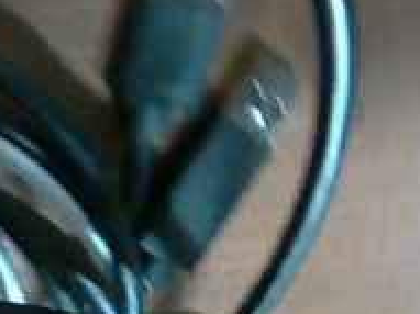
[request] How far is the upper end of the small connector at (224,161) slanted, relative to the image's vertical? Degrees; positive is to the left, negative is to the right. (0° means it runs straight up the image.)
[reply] -31
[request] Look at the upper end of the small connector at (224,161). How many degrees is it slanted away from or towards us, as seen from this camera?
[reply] Away from us by 10°
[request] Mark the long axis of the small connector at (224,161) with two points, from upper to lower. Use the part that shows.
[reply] (288,54) and (165,259)
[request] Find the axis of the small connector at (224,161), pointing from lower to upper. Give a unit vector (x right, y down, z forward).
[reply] [0.47, -0.86, 0.17]
